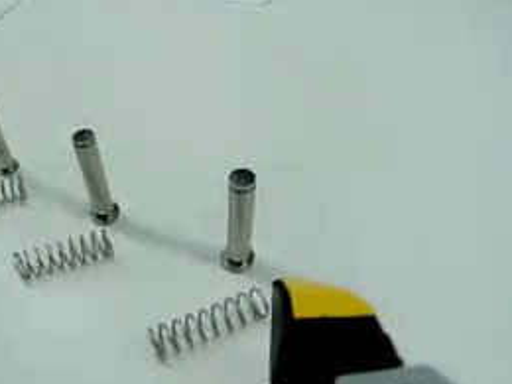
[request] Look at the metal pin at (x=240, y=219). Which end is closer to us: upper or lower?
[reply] the upper end
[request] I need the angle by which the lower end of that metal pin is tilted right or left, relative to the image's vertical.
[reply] 3 degrees left
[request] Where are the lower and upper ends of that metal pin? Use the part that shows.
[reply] (x=237, y=271) and (x=242, y=168)
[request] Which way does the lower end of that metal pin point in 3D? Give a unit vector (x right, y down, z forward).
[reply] (-0.03, 0.68, 0.73)
